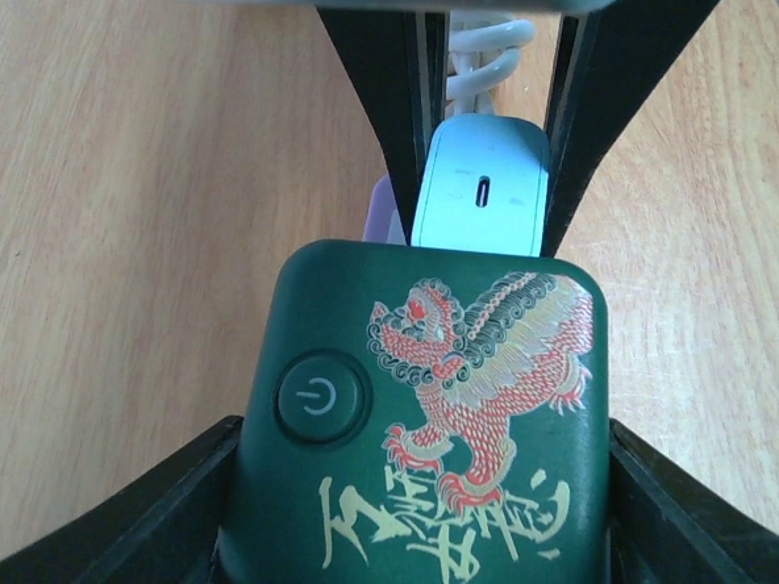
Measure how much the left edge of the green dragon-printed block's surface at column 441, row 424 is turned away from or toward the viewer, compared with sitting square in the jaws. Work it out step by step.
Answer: Normal (right, down, forward): [-0.10, -0.29, -0.95]
Line between the fingertips: [1.00, 0.01, -0.07]
Result: 2 degrees away from the viewer
